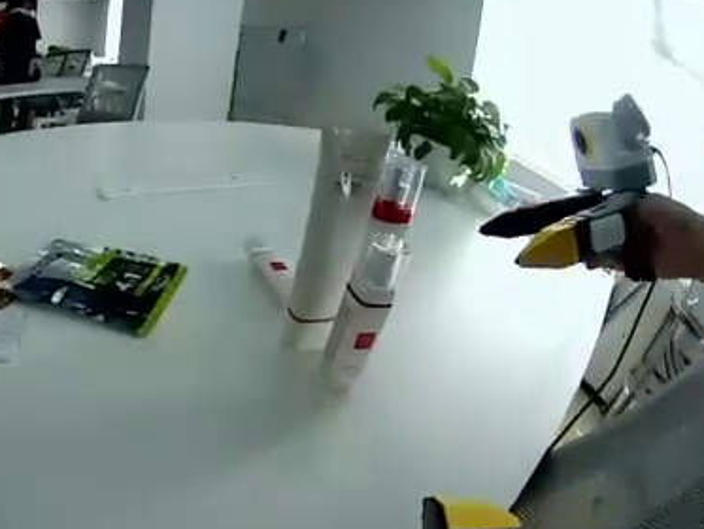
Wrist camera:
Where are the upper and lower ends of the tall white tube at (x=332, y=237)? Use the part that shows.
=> (x=358, y=124) and (x=300, y=348)
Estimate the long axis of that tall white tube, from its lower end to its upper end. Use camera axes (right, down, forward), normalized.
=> [0.28, -0.87, -0.40]
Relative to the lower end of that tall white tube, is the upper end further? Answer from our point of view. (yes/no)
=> No.
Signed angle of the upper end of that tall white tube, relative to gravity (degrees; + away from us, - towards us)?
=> 1
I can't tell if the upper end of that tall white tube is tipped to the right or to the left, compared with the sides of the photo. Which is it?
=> Right.
